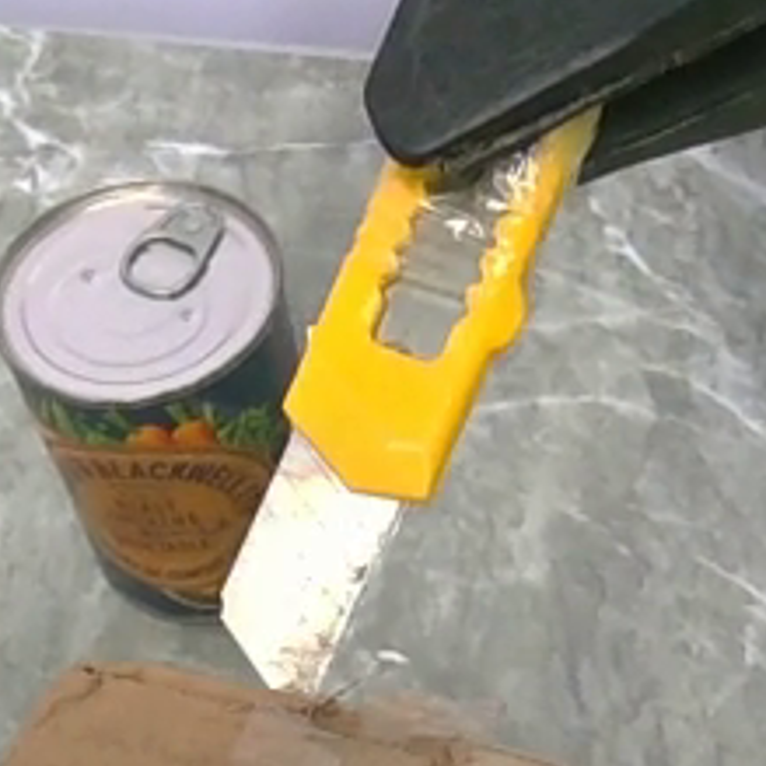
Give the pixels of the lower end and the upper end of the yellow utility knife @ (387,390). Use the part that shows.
(246,673) and (541,85)
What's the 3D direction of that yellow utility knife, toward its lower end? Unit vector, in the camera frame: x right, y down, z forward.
(-0.45, 0.88, -0.11)
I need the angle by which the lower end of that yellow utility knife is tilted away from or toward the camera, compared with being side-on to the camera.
6 degrees toward the camera
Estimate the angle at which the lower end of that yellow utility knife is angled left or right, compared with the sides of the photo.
27 degrees left
